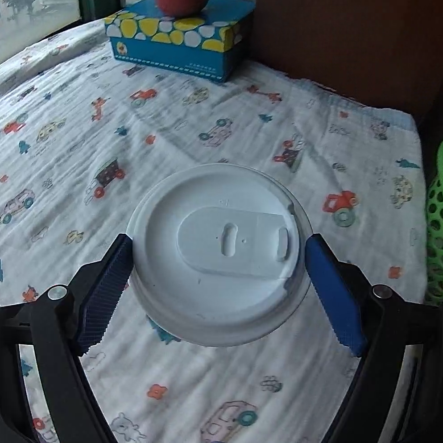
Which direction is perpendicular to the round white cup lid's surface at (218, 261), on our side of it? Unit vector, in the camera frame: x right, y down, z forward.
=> (0.00, -0.32, -0.95)
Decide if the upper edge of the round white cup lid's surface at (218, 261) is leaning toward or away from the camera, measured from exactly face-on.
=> Away
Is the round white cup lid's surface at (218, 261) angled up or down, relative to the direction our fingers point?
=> Up
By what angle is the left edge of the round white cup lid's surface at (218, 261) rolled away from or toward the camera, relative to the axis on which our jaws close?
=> Away by 2°
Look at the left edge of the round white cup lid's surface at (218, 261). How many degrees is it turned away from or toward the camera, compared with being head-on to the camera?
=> Away by 1°
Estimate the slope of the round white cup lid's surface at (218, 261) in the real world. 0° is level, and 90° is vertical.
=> 11°
